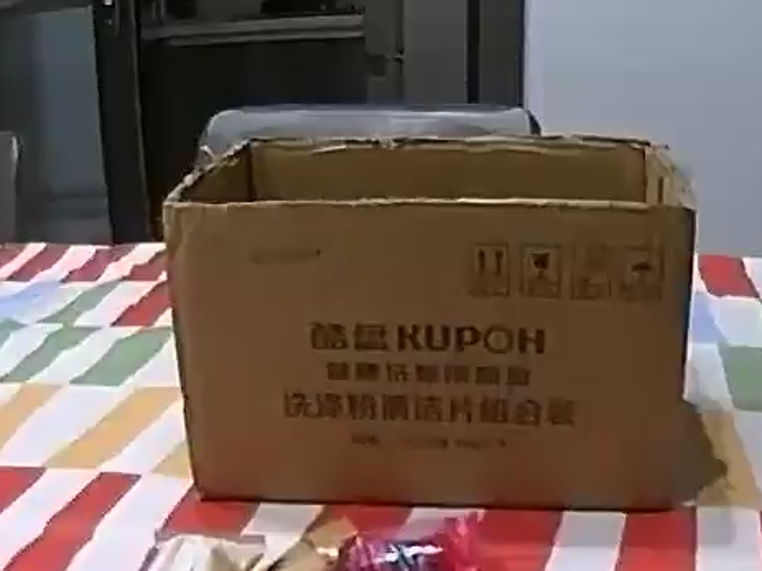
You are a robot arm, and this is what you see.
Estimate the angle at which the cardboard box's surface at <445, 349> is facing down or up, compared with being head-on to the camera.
down by 24°
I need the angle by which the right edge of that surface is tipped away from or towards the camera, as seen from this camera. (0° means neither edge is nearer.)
towards by 7°
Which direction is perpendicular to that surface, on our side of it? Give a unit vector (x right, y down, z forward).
(-0.16, 0.35, -0.92)
